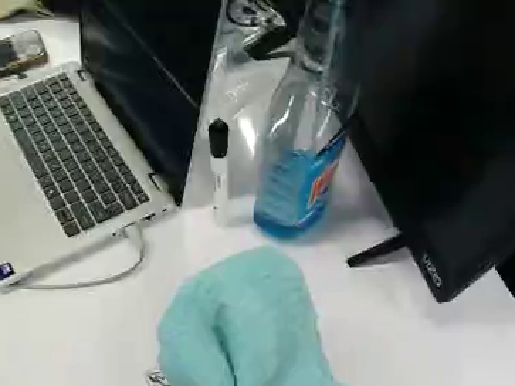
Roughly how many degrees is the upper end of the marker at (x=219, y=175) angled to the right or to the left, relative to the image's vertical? left by 2 deg
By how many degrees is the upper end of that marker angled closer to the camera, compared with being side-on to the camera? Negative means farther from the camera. 40
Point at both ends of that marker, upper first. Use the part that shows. (x=218, y=118) and (x=221, y=225)
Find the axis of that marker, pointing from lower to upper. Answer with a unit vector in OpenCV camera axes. (0.06, -0.74, -0.66)
